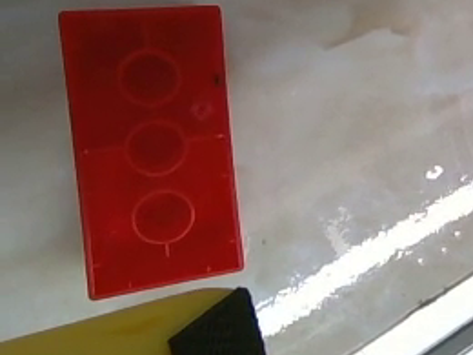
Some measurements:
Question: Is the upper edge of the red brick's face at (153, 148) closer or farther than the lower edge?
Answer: Closer.

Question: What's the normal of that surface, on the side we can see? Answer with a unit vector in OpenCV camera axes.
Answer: x=0.07, y=0.18, z=-0.98

